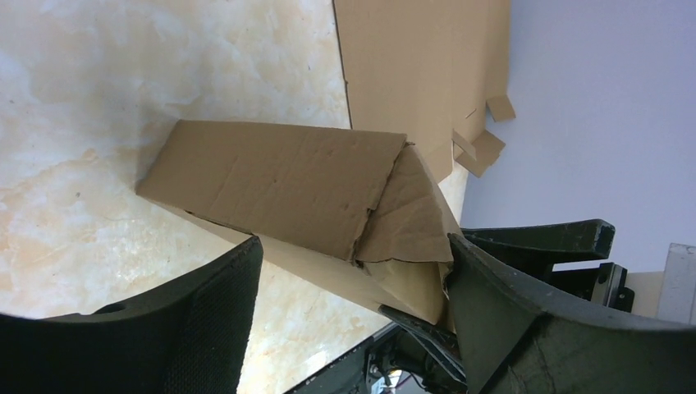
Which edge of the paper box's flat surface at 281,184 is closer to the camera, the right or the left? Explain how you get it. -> Normal (right, down, forward): (-0.47, -0.42, -0.78)
Result: The right edge
